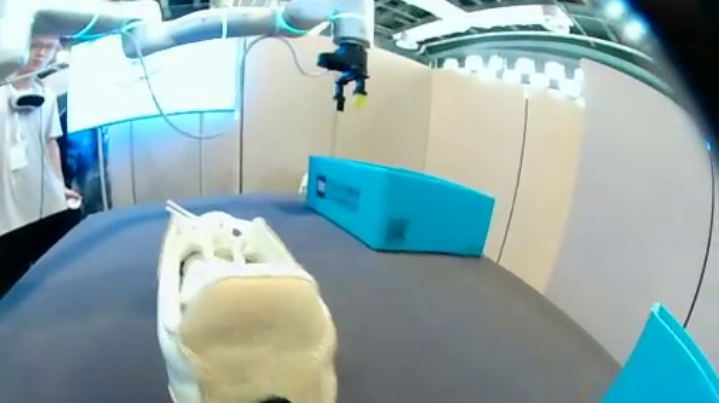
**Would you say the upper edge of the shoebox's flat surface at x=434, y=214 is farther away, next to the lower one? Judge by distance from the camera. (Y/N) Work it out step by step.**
Normal (right, down, forward): x=0.47, y=0.20, z=-0.86
Result: N

